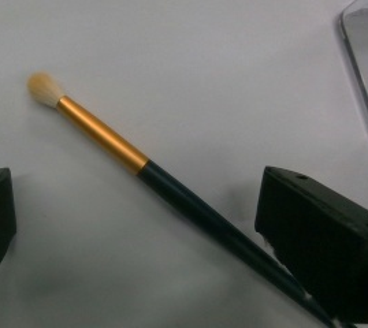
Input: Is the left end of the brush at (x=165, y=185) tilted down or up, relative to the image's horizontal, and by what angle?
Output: 38 degrees up
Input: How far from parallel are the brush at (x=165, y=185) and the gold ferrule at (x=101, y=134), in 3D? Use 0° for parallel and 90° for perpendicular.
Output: 2 degrees
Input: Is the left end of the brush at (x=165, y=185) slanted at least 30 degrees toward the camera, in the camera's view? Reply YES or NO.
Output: NO
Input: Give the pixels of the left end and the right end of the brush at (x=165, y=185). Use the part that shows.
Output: (x=29, y=78) and (x=337, y=321)
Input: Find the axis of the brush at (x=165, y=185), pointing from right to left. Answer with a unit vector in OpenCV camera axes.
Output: x=-0.76, y=-0.62, z=-0.18
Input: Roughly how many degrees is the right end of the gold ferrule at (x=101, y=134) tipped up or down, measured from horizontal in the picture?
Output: 38 degrees down
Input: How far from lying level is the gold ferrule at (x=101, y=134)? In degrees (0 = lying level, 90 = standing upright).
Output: 0 degrees
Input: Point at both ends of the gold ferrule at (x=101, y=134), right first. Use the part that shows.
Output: (x=143, y=166) and (x=59, y=100)
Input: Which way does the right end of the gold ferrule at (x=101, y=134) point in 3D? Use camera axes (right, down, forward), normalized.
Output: x=0.77, y=0.62, z=0.15
